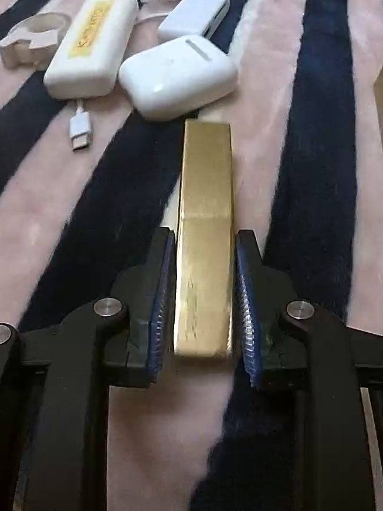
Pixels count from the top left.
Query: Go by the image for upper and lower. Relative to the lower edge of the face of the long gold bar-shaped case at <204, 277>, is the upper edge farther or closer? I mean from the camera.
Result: farther
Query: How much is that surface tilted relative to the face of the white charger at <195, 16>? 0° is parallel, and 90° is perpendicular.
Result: 5 deg
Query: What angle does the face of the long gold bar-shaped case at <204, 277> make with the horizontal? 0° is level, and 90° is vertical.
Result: 6 deg
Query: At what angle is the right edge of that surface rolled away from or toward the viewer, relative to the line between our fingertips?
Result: 0 deg
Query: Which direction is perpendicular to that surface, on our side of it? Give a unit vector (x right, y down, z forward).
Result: [-0.02, -0.28, -0.96]
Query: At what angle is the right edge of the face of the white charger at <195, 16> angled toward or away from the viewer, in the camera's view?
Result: toward by 5 deg
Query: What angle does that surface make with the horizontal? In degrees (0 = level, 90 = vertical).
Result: 4 deg
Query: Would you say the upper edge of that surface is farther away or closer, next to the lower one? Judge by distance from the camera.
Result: farther away
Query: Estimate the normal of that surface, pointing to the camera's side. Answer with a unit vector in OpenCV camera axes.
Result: [-0.05, -0.36, -0.93]
